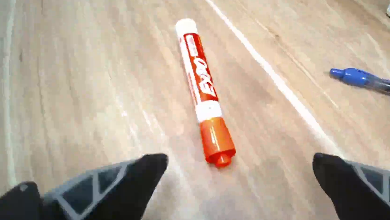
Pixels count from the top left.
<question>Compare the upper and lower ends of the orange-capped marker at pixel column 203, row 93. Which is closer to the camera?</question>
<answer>The lower end</answer>
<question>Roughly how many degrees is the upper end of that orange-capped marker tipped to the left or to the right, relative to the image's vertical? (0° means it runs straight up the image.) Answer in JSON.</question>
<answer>{"direction": "left", "degrees": 16}</answer>
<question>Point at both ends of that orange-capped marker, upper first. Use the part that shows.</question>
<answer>column 183, row 19 and column 224, row 166</answer>
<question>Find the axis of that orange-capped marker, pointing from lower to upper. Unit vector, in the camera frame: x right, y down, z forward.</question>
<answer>x=-0.21, y=-0.84, z=0.50</answer>
